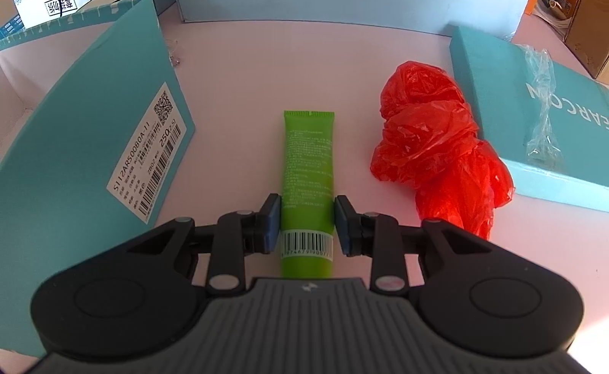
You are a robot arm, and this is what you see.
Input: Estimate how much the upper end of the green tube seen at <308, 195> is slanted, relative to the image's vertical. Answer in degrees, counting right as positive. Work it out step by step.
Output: Ends: upper <311, 111>; lower <305, 278>
Result: 2
